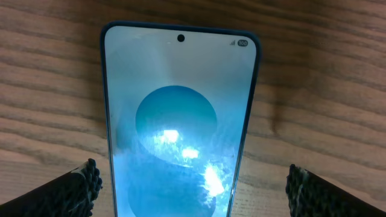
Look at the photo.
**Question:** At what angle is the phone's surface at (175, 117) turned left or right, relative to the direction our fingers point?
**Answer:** 0°

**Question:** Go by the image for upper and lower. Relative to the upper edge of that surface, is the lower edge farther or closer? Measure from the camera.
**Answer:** Farther

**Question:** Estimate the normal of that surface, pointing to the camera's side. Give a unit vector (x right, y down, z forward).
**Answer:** [-0.01, 0.34, -0.94]

